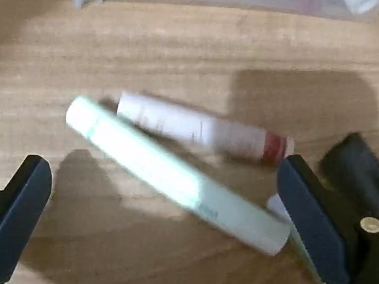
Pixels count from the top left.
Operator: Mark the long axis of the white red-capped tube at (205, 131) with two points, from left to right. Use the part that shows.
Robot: (117, 105) and (292, 154)
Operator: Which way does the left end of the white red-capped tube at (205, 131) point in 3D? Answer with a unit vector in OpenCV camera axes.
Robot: x=-0.96, y=-0.28, z=-0.07
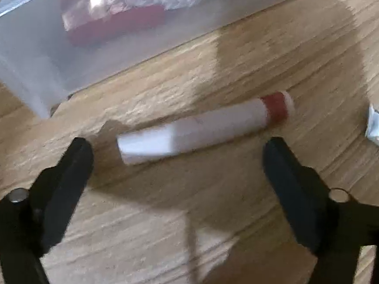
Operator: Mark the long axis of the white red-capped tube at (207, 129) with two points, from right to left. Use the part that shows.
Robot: (292, 100) and (120, 153)
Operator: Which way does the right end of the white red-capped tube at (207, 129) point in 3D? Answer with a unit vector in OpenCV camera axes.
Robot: x=0.95, y=-0.28, z=0.11
